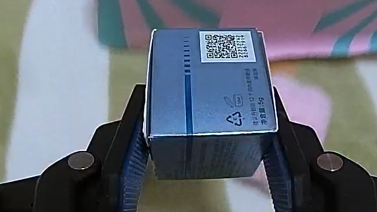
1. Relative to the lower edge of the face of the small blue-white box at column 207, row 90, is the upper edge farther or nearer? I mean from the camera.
Farther.
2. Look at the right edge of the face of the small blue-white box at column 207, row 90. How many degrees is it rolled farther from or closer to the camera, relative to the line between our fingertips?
1 deg closer to the camera.
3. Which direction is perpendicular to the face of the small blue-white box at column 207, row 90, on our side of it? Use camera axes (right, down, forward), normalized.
(-0.05, -0.43, -0.90)
